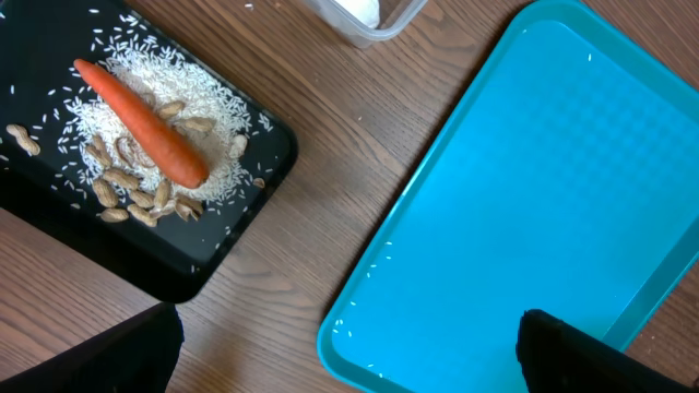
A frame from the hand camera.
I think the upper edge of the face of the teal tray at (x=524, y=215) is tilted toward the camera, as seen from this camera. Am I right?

yes

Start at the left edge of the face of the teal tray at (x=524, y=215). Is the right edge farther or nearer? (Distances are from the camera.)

farther

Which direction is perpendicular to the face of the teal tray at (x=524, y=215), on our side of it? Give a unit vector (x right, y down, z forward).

(0.08, 0.21, -0.98)

